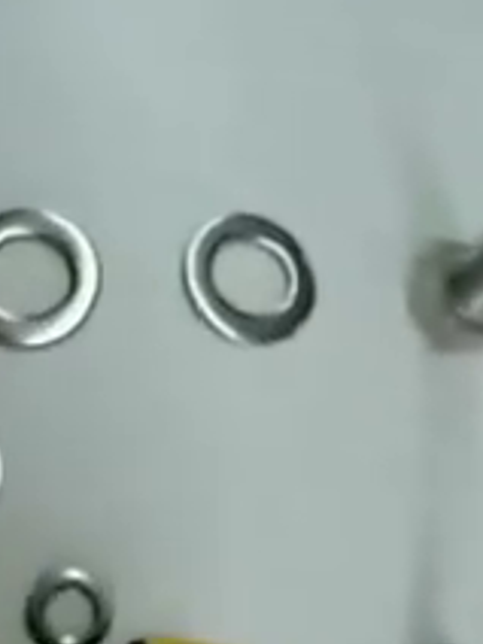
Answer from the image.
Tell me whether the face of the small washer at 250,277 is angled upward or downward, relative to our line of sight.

up

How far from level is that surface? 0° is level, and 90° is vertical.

0°

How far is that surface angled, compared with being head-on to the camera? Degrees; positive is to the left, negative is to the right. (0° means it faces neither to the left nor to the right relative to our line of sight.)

-21

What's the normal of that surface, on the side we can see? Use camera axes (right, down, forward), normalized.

(0.33, -0.34, -0.88)

